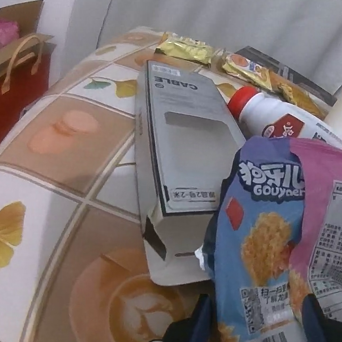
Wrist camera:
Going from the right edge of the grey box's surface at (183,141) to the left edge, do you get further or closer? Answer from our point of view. closer
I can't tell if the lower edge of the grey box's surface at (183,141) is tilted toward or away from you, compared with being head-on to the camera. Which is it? toward
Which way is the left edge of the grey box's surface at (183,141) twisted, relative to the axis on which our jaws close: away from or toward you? toward
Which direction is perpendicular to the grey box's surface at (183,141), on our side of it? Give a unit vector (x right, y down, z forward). (0.26, -0.67, -0.69)
